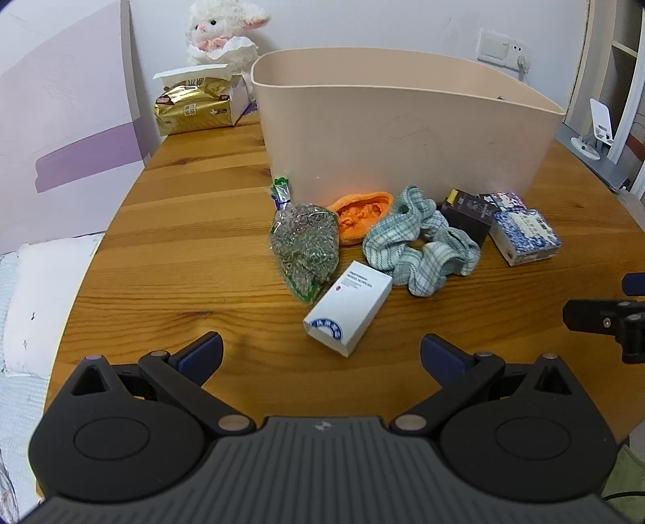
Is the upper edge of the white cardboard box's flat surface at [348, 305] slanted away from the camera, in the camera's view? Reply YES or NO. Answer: YES
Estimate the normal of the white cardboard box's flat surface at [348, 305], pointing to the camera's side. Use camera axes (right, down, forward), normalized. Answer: (-0.02, -0.65, -0.76)
